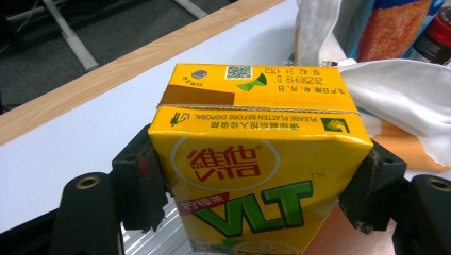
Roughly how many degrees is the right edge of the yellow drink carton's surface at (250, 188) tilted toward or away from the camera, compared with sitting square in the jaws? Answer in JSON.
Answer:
{"direction": "toward", "degrees": 4}
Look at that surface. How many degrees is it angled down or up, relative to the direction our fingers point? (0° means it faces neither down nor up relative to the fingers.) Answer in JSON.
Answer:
{"direction": "down", "degrees": 21}
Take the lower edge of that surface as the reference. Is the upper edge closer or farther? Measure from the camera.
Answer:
closer
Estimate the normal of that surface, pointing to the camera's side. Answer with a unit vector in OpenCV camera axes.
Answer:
[-0.07, 0.61, -0.79]
